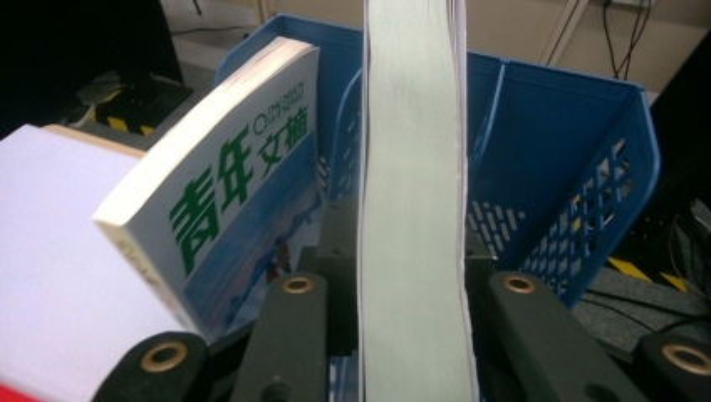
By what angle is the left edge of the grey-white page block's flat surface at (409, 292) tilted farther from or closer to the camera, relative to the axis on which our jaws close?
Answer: 6° farther
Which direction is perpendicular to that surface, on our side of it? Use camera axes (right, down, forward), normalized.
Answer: (-0.10, -0.28, -0.95)
